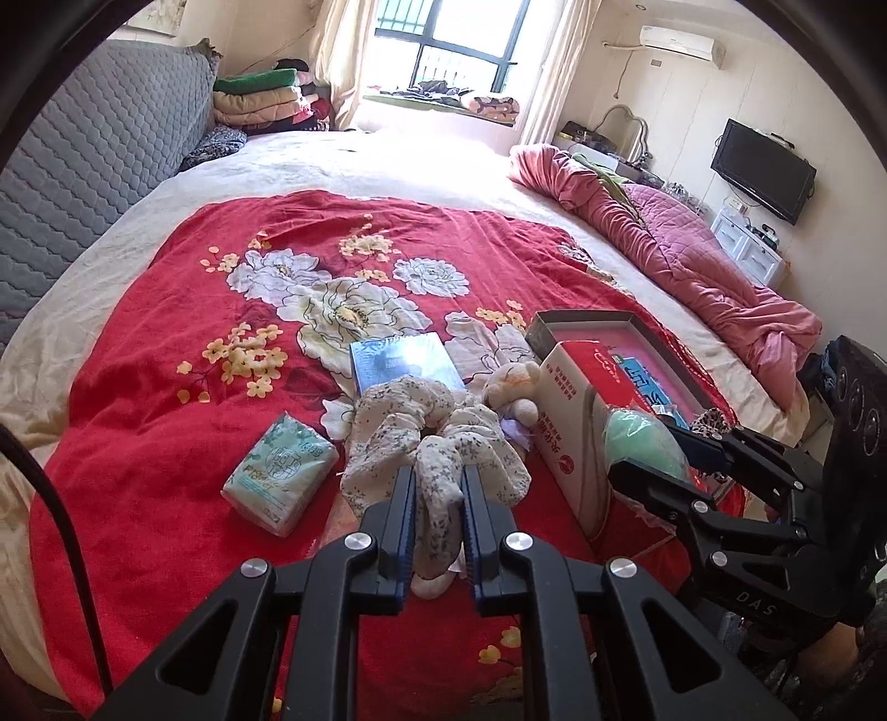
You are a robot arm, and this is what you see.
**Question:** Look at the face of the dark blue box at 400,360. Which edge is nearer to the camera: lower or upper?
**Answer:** lower

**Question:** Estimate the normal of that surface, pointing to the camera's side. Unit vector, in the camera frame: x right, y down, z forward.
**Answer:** [0.11, -0.77, -0.63]

